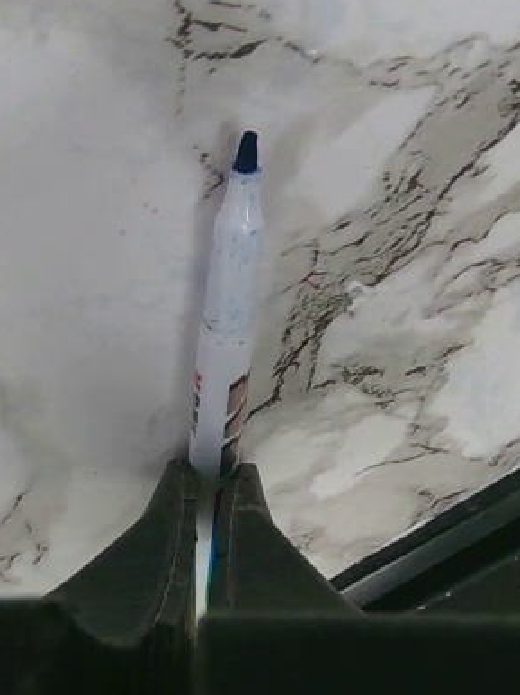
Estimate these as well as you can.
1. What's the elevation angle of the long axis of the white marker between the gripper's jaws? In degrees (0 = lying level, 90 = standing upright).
3°.
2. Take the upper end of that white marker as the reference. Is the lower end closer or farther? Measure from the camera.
Farther.
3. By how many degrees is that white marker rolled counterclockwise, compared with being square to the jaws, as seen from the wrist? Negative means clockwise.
-7
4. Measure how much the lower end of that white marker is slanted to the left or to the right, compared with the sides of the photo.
Left by 6°.
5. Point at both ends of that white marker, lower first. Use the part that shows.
<209, 479> and <249, 132>
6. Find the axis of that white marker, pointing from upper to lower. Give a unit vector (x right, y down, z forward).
x=-0.12, y=0.84, z=0.53
